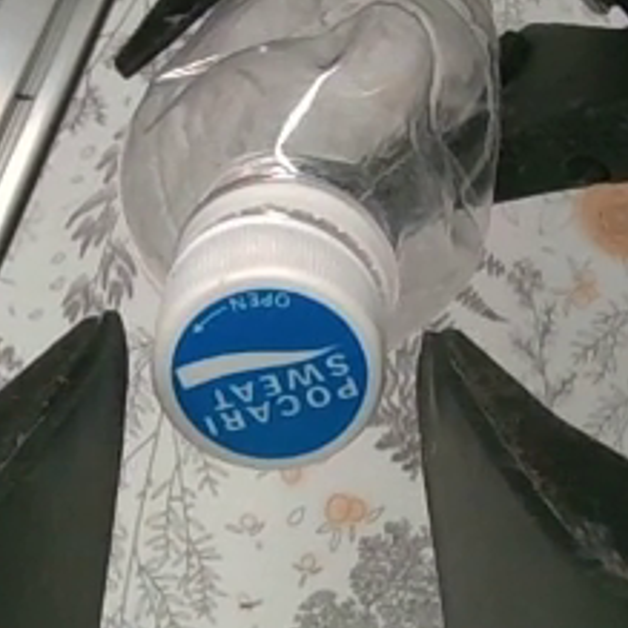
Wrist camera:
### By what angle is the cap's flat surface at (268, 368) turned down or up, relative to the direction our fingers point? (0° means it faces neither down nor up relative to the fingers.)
Up by 27°

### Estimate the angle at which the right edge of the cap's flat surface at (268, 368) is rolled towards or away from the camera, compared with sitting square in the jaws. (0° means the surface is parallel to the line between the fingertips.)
Away from the camera by 1°

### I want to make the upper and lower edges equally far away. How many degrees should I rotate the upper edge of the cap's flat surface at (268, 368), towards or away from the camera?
Turn it away from the camera by 31°

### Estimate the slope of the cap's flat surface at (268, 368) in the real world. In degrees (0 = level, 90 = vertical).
43°

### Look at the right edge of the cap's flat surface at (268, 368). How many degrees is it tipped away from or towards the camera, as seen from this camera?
0°

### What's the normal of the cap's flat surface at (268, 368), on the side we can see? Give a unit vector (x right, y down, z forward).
[0.03, 0.47, -0.88]

